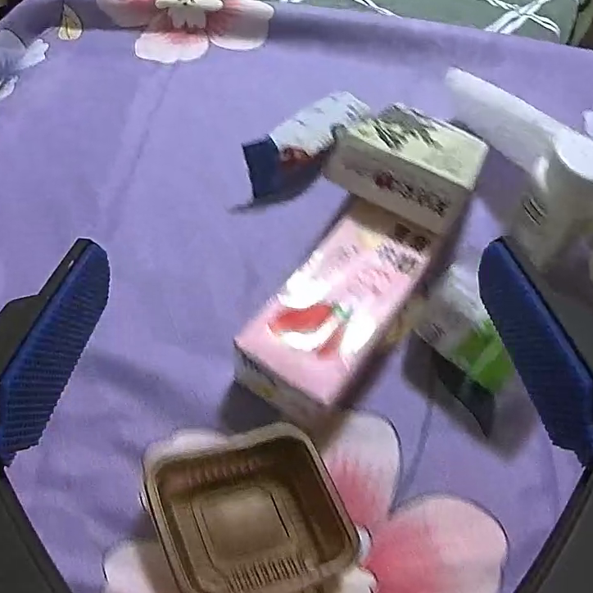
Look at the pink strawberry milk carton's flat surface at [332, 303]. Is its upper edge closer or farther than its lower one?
Farther.
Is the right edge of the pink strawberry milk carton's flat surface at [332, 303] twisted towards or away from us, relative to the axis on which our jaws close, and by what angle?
Away from us by 5 deg.
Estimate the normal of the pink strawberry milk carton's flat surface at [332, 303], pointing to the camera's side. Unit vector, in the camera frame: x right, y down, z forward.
[0.11, -0.55, -0.83]
